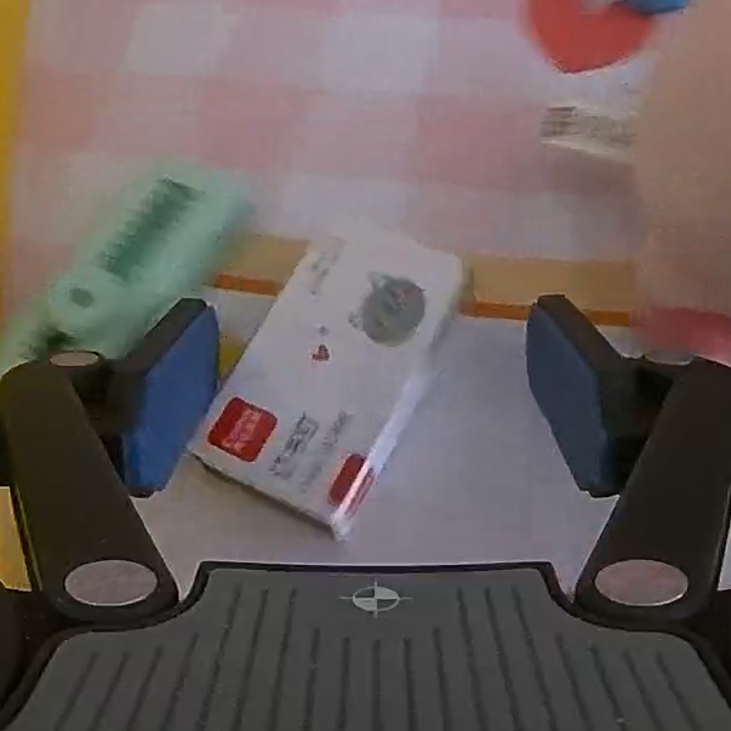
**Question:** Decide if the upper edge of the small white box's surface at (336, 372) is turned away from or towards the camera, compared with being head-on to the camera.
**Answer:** away from the camera

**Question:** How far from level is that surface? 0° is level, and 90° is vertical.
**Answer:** 5°

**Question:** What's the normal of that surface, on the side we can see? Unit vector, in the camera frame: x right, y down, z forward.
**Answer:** x=-0.05, y=-0.33, z=-0.94

